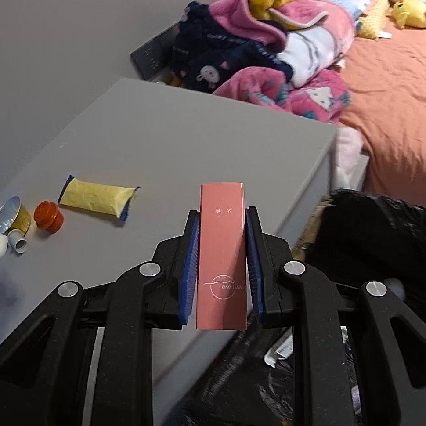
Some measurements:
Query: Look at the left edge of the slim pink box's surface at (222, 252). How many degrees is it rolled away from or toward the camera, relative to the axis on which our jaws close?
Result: 9° away from the camera
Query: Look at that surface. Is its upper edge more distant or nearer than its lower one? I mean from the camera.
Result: More distant
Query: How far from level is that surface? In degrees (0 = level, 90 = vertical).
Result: 10°
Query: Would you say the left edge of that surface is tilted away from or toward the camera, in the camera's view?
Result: Away from the camera
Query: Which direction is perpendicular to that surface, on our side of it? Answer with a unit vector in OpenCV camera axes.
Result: [-0.19, -0.39, -0.90]
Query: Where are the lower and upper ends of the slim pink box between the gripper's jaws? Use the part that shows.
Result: (218, 330) and (224, 182)
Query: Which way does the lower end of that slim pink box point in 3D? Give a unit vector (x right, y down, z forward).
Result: [-0.06, 0.92, -0.38]
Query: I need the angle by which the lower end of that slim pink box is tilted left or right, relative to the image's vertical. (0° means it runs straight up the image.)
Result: 2° left
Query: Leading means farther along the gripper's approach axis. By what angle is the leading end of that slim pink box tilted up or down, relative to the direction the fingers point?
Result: 39° up
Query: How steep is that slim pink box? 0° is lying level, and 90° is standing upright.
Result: 7°
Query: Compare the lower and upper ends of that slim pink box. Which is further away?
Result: The upper end
